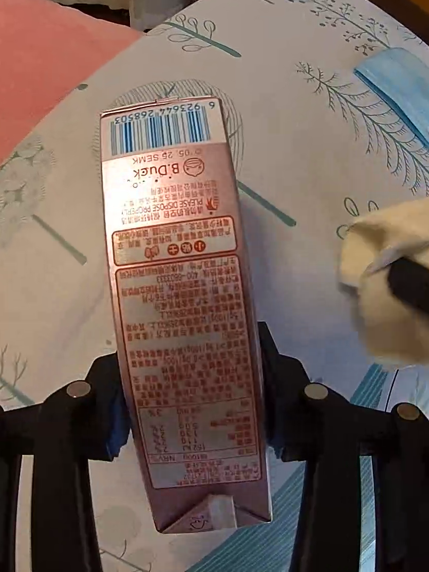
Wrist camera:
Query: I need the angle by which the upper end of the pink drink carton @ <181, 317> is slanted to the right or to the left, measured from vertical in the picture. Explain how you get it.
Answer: Ends: upper <154, 100>; lower <213, 530>
Result: 8 degrees to the left
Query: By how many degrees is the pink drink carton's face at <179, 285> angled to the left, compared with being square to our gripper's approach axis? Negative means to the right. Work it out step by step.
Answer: Normal (right, down, forward): x=-0.03, y=0.09, z=-1.00
Fingers: x=-0.08, y=-0.37, z=0.93
Result: 7
